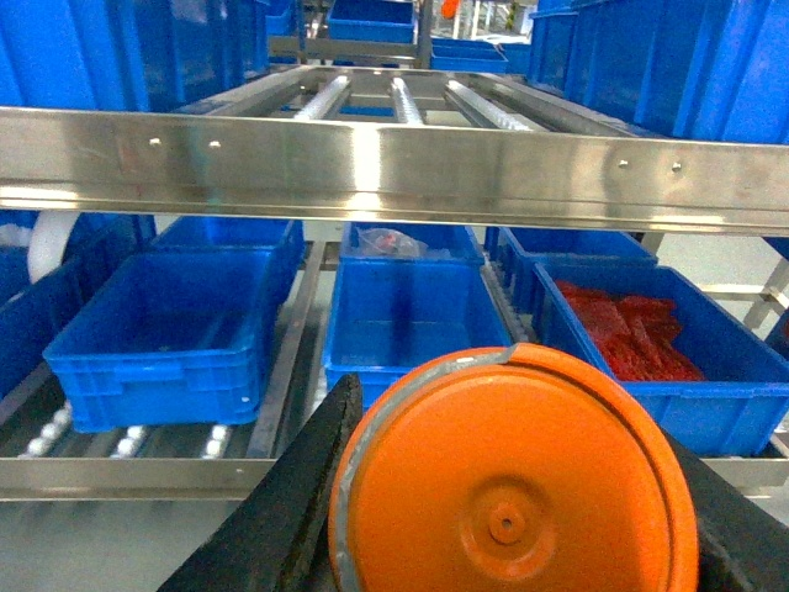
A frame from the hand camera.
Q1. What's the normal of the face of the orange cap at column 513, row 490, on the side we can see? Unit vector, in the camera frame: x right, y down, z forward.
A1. (-0.11, -0.11, -0.99)

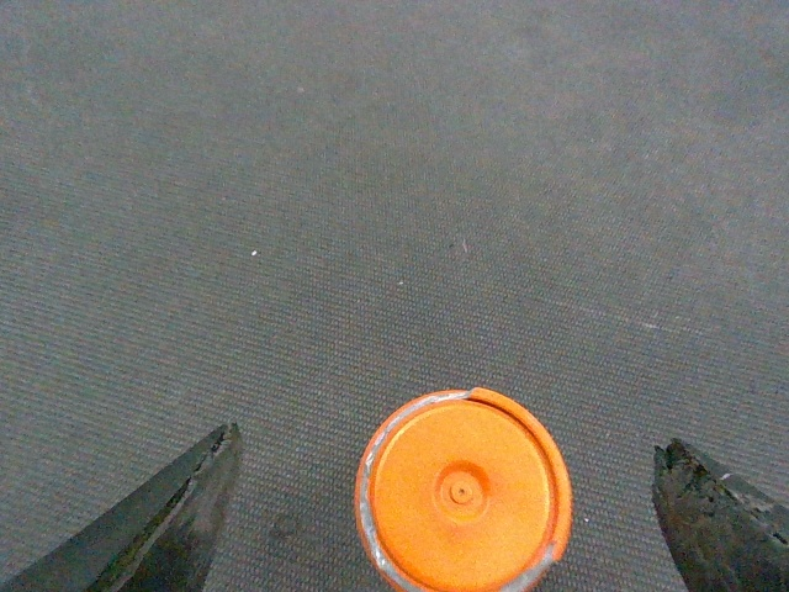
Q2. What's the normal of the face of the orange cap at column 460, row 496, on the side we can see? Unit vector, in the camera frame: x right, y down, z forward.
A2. (0.04, -0.41, -0.91)

